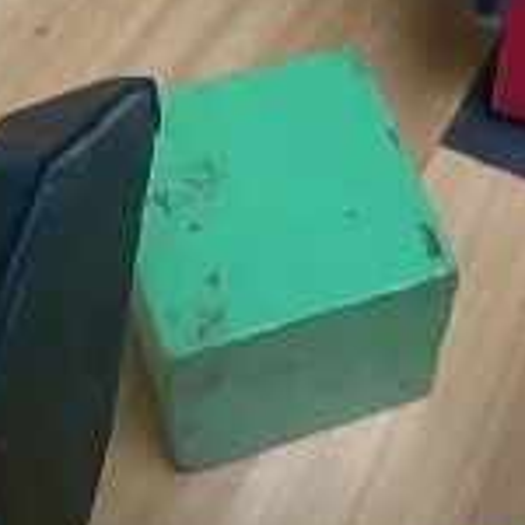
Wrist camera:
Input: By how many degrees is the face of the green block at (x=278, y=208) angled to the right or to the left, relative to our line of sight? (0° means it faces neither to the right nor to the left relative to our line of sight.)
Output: Left by 2 deg
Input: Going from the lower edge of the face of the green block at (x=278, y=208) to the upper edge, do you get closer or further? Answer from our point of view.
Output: Further
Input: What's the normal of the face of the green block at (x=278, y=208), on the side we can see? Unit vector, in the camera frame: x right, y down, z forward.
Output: (-0.04, -0.48, -0.88)
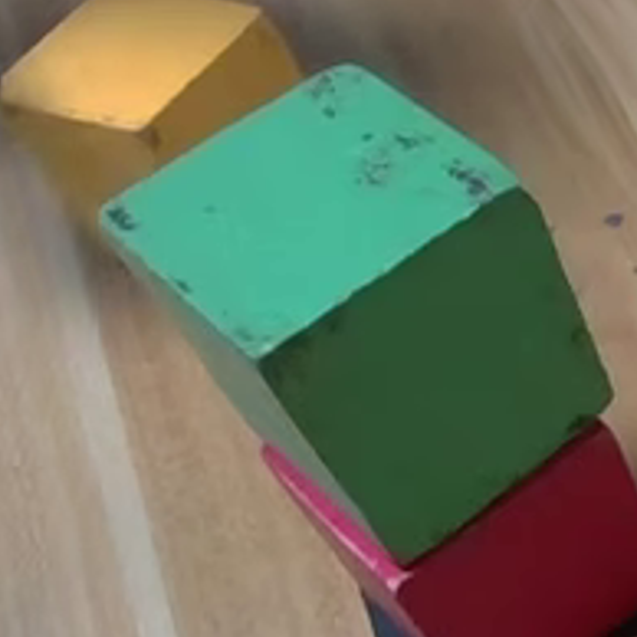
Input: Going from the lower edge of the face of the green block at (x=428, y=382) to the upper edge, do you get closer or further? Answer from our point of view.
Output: Closer
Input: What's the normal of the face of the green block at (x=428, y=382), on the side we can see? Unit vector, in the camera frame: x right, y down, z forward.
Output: (0.42, 0.37, -0.83)
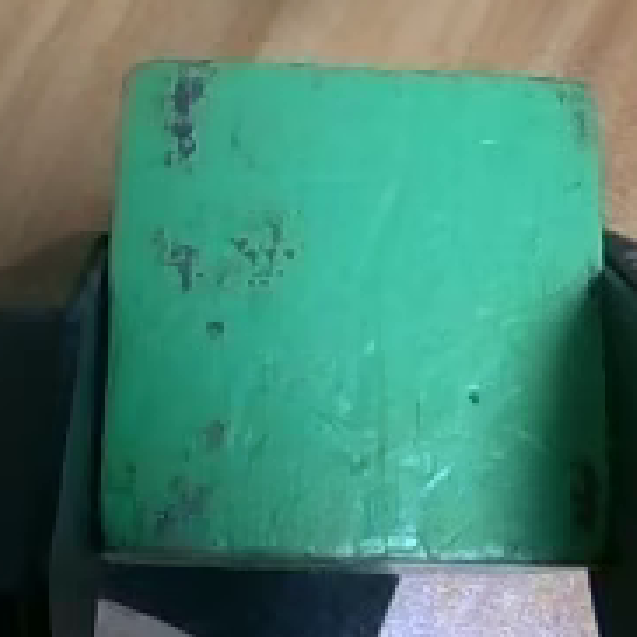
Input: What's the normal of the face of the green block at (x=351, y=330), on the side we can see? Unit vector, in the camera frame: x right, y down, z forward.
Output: (0.12, -0.20, -0.97)
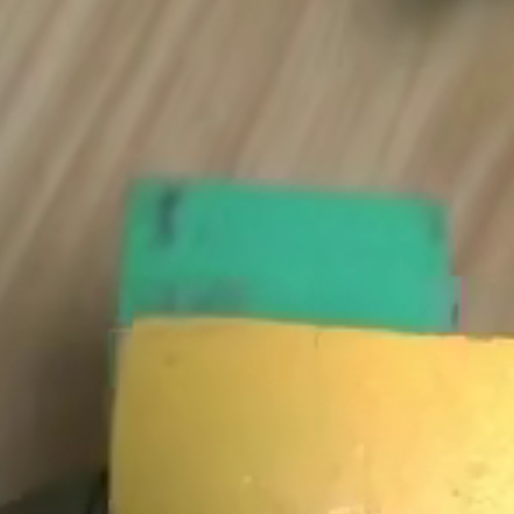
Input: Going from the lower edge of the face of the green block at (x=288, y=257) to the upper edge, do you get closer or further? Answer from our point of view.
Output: Further
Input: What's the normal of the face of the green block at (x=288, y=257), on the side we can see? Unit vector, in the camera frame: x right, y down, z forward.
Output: (-0.02, -0.61, -0.79)
